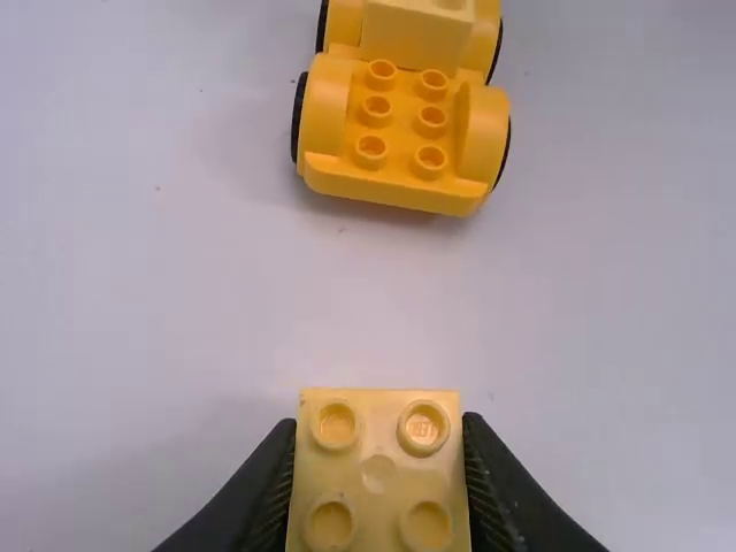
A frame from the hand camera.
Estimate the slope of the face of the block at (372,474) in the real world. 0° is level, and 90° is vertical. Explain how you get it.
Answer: Normal (right, down, forward): (0.04, -0.41, -0.91)
Up: (0.14, -0.46, -0.88)
Result: 7°.
